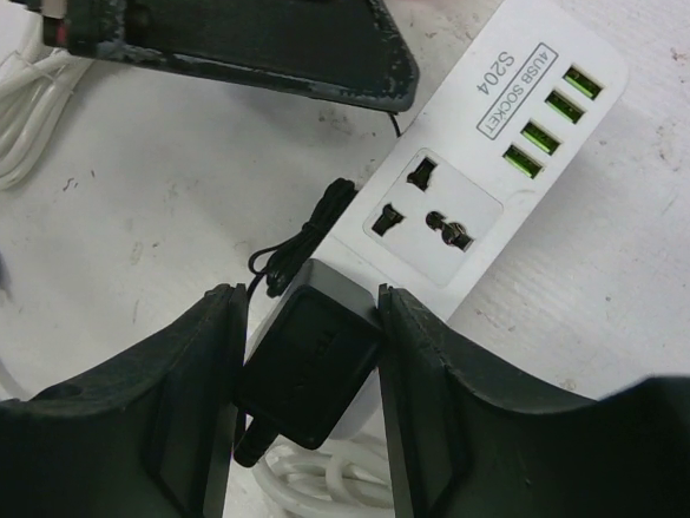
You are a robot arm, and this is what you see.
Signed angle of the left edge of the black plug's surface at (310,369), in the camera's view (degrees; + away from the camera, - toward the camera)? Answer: 4
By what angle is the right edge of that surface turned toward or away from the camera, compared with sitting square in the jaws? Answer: Toward by 3 deg
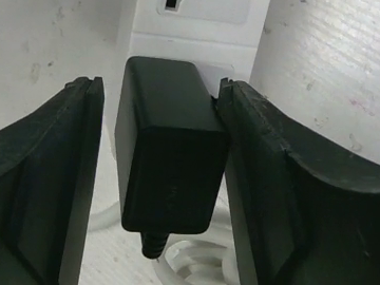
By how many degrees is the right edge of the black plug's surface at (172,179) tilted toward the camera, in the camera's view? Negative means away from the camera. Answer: -8
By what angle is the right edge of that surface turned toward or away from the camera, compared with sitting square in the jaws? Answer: Away by 6 deg
